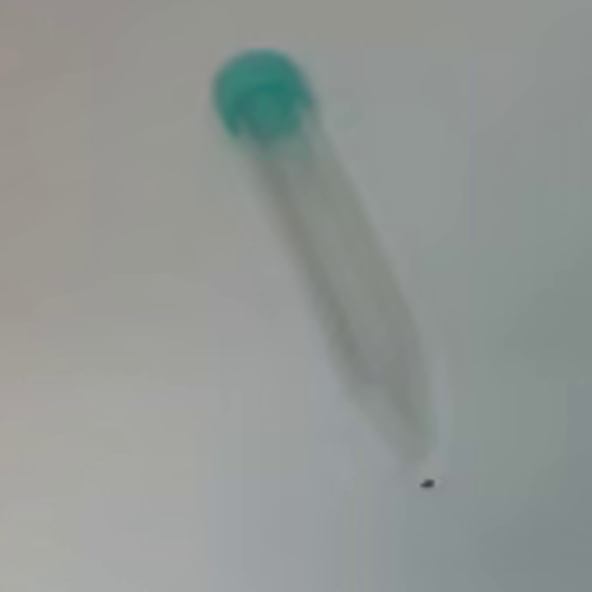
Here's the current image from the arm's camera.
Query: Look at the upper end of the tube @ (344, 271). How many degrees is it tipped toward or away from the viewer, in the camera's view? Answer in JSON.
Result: {"direction": "away", "degrees": 44}
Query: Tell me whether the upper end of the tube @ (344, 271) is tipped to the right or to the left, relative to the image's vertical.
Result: left
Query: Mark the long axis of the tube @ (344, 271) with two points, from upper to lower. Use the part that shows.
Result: (244, 52) and (439, 480)
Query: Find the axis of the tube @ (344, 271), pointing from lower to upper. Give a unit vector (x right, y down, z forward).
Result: (-0.28, -0.68, 0.68)
